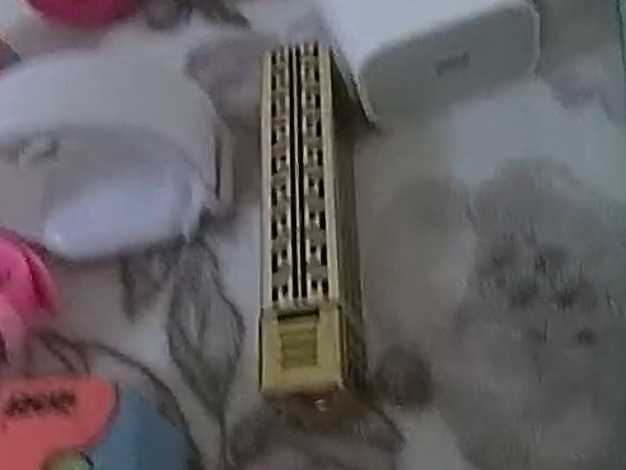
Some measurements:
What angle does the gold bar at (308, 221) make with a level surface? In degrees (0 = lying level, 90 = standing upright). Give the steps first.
Ends: upper (304, 42); lower (314, 400)
Axis, lower to upper (right, down, forward): x=-0.03, y=-0.87, z=0.49
Up: x=-0.23, y=-0.47, z=-0.85
Result: 0°
